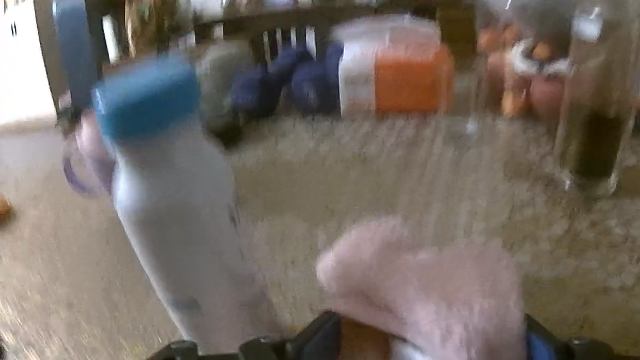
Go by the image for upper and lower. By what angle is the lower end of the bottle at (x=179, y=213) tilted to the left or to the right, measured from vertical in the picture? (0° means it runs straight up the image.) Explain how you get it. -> Ends: lower (x=238, y=357); upper (x=142, y=62)
Result: 18° right
